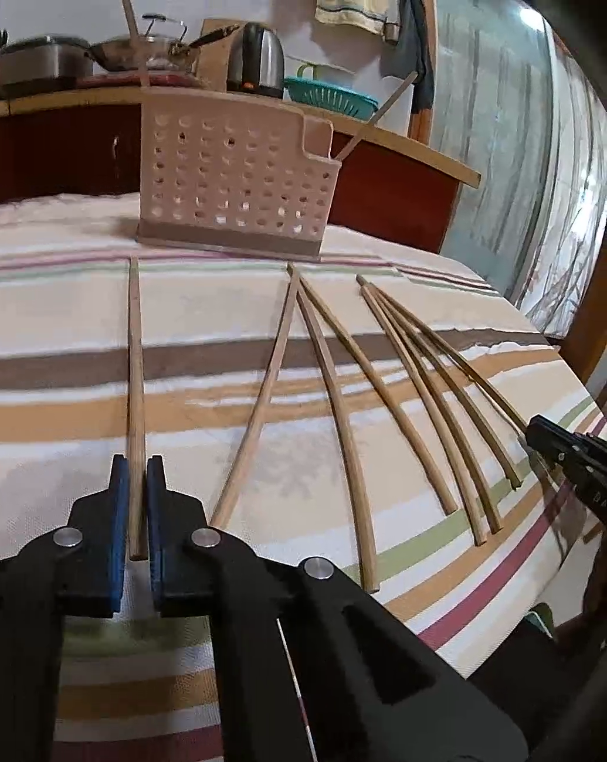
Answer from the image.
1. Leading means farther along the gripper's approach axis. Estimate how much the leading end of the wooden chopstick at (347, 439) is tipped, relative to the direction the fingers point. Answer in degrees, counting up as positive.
28
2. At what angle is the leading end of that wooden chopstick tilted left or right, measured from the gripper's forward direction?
11 degrees right.
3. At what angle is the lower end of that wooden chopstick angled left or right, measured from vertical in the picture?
13 degrees right.
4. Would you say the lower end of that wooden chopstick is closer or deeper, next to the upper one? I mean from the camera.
Closer.
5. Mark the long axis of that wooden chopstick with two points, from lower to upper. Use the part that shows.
(370, 592) and (299, 290)
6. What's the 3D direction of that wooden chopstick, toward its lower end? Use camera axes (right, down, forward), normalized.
[0.16, 0.68, -0.72]
